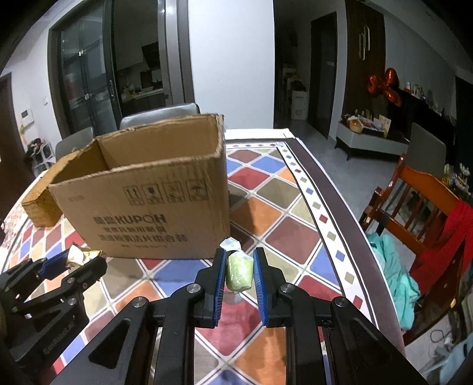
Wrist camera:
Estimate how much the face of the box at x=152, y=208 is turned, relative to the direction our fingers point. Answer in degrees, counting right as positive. 4
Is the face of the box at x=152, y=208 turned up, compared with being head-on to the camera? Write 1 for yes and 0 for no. 0
